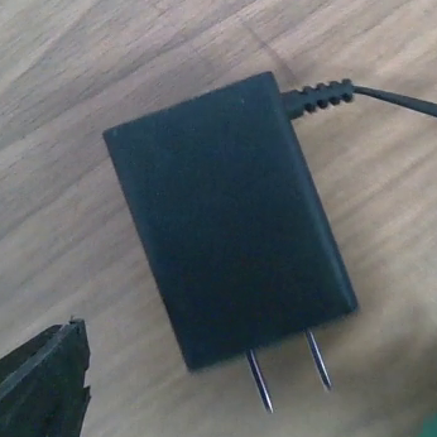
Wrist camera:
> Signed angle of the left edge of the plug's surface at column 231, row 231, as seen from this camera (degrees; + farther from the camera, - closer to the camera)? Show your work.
Normal (right, down, forward): x=-0.15, y=0.10, z=-0.98
Result: 7
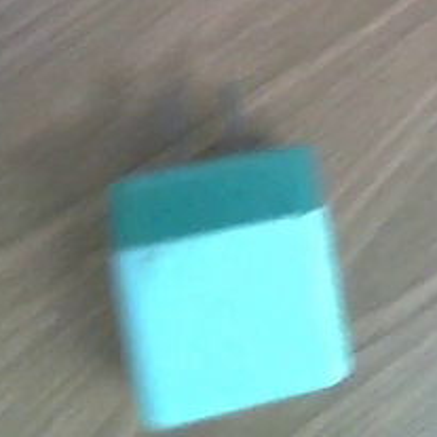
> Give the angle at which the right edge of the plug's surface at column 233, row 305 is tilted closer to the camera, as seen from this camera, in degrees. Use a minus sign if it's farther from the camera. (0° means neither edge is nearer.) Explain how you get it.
Normal (right, down, forward): x=0.10, y=0.10, z=-0.99
Result: -7
